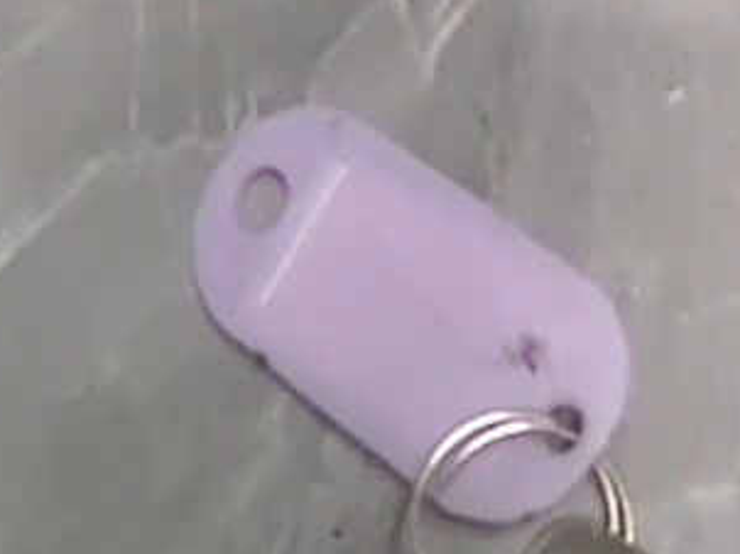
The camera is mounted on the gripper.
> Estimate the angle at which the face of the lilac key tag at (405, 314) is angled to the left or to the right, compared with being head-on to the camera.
29 degrees to the left
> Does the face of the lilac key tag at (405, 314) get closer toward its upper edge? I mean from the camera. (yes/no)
no
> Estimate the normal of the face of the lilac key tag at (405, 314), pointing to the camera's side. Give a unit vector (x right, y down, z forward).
(-0.49, -0.22, -0.84)
